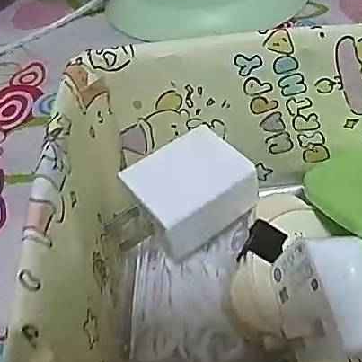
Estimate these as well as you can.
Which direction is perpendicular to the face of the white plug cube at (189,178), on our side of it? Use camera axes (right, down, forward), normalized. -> (-0.15, -0.63, -0.76)
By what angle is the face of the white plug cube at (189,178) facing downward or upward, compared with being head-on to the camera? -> up by 40°
